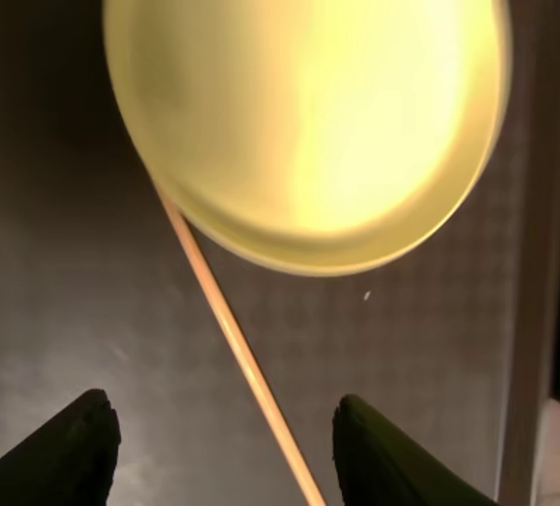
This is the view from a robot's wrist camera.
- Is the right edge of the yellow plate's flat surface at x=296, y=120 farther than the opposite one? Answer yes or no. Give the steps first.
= Normal (right, down, forward): x=0.41, y=0.08, z=-0.91
Result: yes
